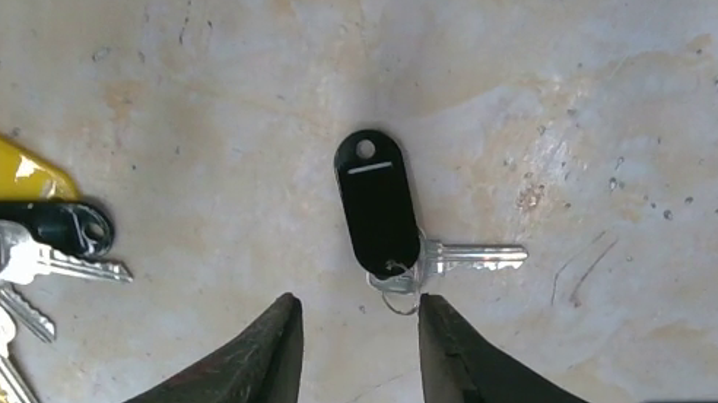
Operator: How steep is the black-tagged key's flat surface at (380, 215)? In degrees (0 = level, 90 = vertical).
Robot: 2°
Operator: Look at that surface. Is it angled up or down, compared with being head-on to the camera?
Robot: down
